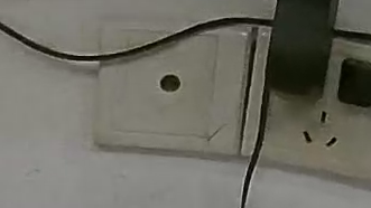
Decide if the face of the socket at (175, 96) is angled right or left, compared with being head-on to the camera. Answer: Left.
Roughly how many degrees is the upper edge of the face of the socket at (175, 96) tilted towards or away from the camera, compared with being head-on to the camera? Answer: Away by 3 deg.
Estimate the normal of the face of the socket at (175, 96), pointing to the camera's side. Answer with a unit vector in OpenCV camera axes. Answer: x=-0.19, y=-0.04, z=-0.98
